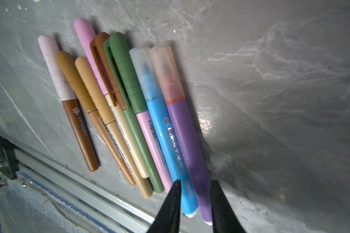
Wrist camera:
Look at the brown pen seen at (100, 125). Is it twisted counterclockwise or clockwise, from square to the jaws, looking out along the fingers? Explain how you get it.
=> Ends: upper (59, 51); lower (133, 185)
Axis, lower to upper (right, down, forward): x=-0.46, y=-0.89, z=-0.06
Fingers: x=0.12, y=-0.47, z=0.87
Result: counterclockwise
